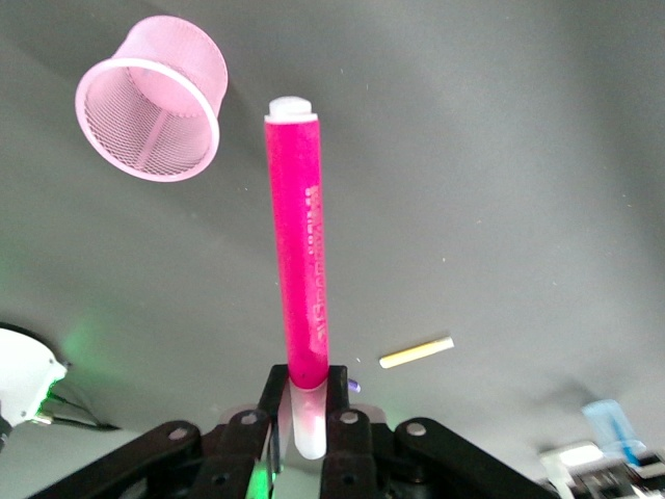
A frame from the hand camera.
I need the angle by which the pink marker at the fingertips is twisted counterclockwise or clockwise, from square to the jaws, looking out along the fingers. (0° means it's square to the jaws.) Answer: 0°
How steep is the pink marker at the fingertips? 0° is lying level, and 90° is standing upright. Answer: 19°
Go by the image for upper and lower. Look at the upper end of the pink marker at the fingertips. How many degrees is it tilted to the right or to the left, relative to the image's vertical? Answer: Left by 4°
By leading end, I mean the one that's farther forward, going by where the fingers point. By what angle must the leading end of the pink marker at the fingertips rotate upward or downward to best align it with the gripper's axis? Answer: Turn it up by 69°
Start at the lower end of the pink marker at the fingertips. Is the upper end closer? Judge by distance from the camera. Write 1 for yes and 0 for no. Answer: 1
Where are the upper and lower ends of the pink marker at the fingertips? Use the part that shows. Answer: (290, 96) and (312, 458)
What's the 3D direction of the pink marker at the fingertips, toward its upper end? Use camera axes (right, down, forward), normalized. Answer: (-0.02, -0.90, -0.43)
